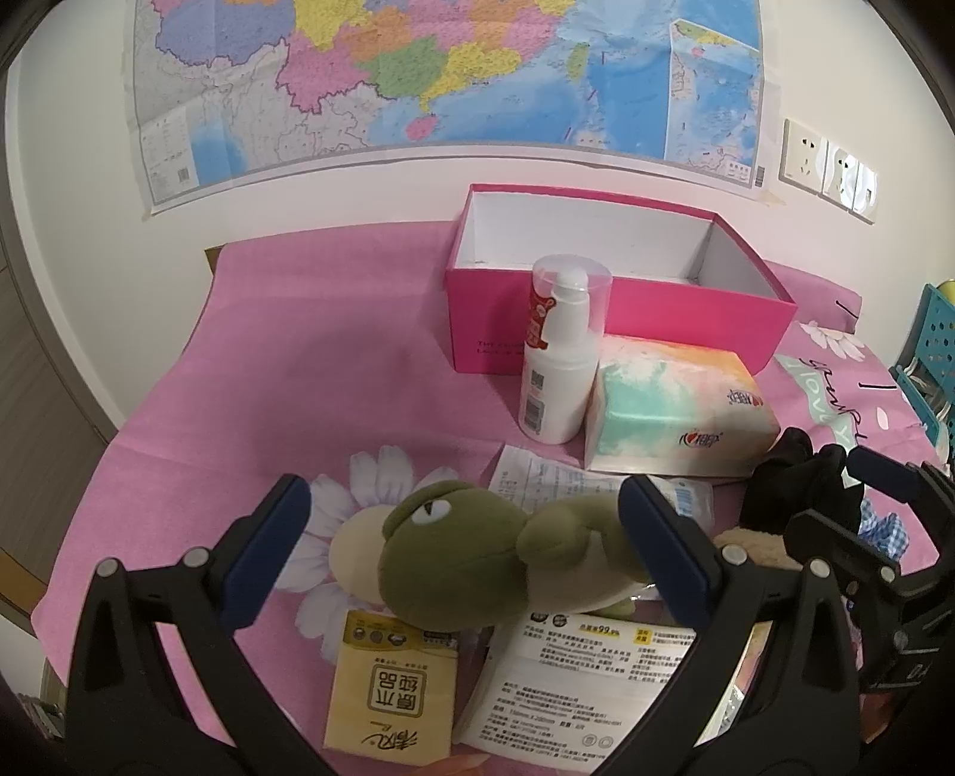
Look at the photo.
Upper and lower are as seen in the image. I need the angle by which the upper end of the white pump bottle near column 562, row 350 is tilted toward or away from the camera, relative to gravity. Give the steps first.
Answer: Ends: upper column 572, row 255; lower column 547, row 444
Axis, lower to upper (right, down, forward): [-0.01, -0.78, -0.62]
Up: [0.00, -0.73, -0.69]
Result: Away by 4 degrees
